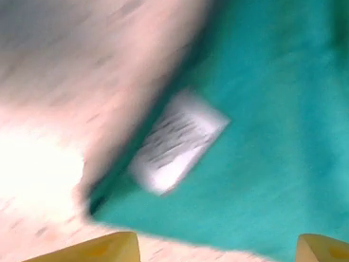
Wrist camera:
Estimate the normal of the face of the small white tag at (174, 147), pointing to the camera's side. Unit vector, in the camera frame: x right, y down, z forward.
x=-0.05, y=0.24, z=-0.97
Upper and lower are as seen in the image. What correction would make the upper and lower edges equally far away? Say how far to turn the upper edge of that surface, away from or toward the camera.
turn it 16° away from the camera
